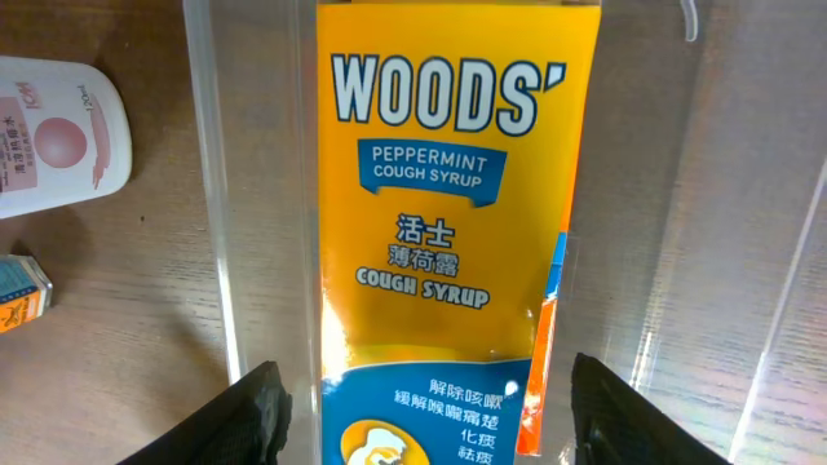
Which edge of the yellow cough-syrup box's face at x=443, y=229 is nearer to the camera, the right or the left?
Right.
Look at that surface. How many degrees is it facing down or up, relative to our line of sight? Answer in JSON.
{"direction": "down", "degrees": 15}
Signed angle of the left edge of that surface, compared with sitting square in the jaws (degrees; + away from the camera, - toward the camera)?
14
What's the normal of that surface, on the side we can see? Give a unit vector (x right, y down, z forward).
(-0.23, 0.27, -0.93)
